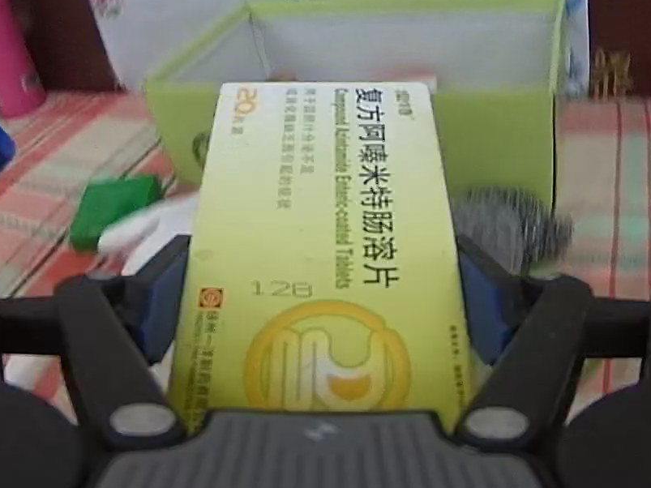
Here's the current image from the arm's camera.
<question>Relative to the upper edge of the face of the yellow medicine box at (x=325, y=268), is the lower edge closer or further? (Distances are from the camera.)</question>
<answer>Closer.</answer>
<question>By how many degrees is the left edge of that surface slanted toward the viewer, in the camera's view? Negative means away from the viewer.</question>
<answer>-1</answer>
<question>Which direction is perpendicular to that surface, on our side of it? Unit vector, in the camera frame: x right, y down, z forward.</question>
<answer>[-0.01, -0.55, -0.84]</answer>
